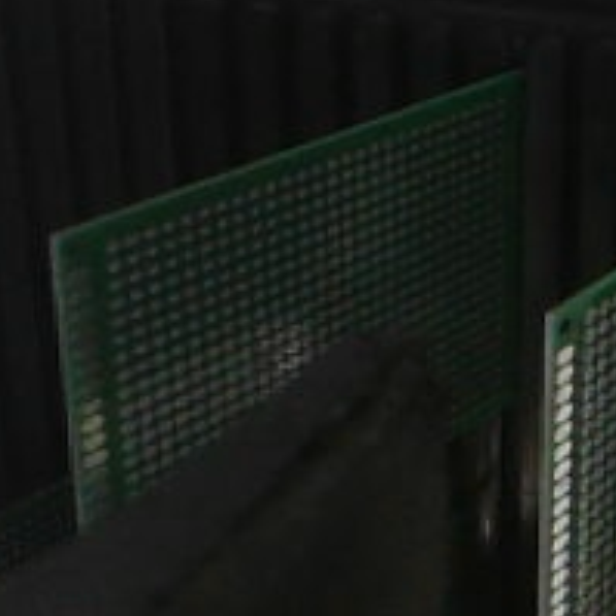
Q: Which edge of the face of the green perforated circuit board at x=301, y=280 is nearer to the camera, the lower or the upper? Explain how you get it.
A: Normal (right, down, forward): x=0.65, y=0.33, z=-0.69
Result: upper
